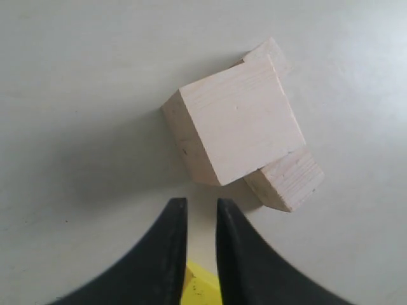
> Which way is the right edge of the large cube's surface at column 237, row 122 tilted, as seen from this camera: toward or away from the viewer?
away
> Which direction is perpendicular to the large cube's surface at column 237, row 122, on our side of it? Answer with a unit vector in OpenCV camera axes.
[0.27, -0.05, -0.96]
